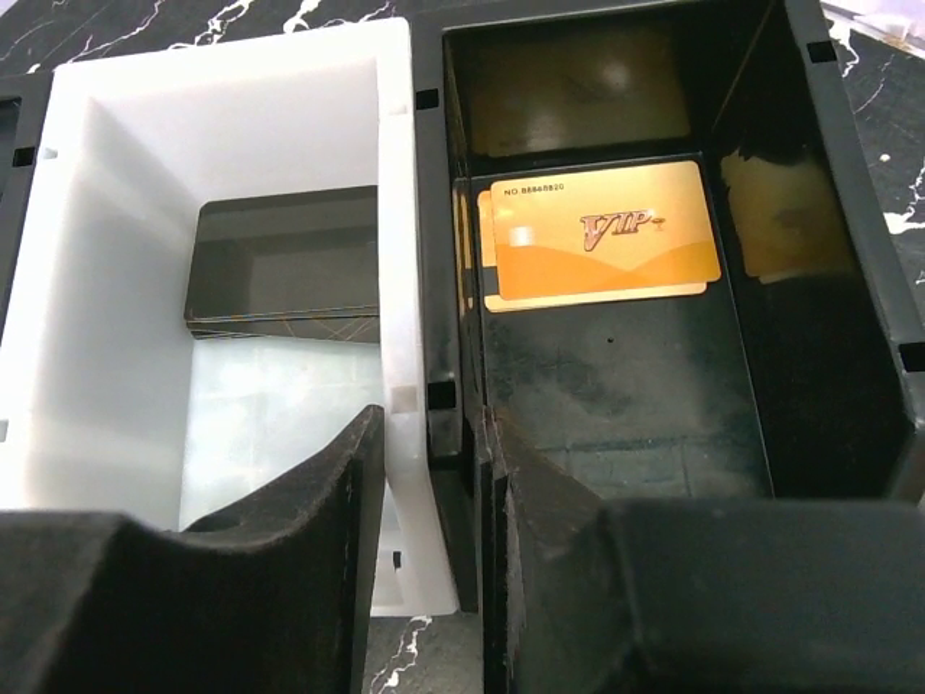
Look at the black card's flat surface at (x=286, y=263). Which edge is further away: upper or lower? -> Upper.
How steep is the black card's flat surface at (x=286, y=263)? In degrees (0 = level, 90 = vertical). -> 3°.
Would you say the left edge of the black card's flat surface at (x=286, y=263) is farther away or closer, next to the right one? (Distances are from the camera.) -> Farther away.
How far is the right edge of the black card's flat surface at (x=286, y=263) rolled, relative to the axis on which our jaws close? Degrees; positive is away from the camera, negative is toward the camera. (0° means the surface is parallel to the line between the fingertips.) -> -10
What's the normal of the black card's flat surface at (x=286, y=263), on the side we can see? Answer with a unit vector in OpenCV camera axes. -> (-0.15, -0.29, -0.94)
